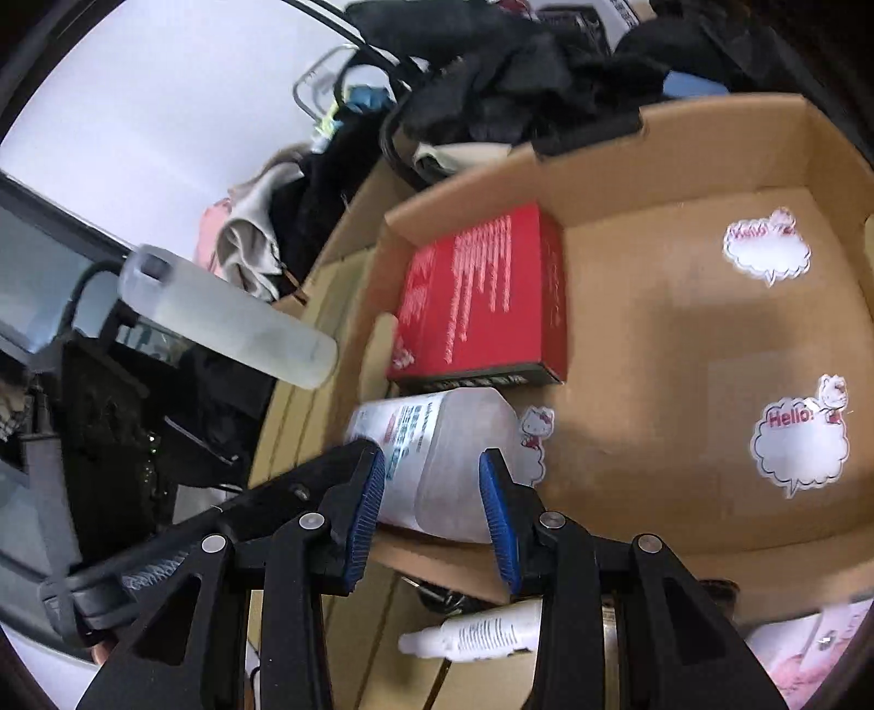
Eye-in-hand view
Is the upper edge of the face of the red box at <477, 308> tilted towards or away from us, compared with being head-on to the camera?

away

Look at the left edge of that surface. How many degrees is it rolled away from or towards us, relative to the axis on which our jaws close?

away by 39°

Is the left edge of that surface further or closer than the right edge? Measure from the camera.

further

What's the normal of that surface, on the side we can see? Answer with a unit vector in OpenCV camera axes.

x=-0.62, y=-0.36, z=-0.70

